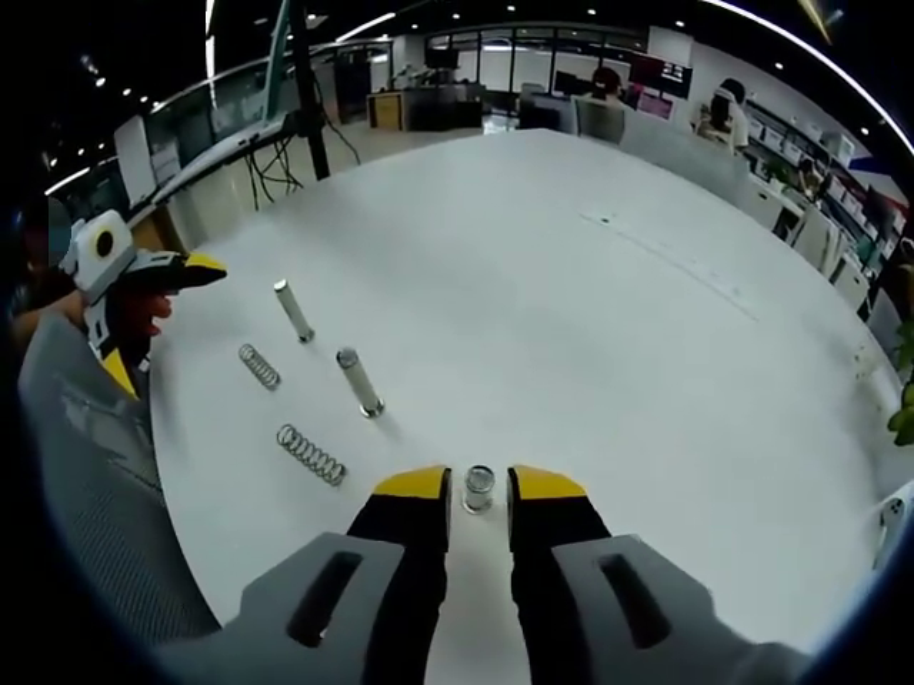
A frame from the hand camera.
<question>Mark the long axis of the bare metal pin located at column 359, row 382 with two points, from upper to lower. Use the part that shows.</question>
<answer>column 343, row 348 and column 377, row 416</answer>
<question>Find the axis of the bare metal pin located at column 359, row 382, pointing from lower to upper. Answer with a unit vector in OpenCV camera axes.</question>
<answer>(-0.03, -0.66, -0.75)</answer>
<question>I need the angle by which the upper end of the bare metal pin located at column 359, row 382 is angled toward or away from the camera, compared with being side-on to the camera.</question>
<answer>52 degrees toward the camera</answer>
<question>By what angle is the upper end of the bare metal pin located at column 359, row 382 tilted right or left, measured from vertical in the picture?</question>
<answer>26 degrees left</answer>
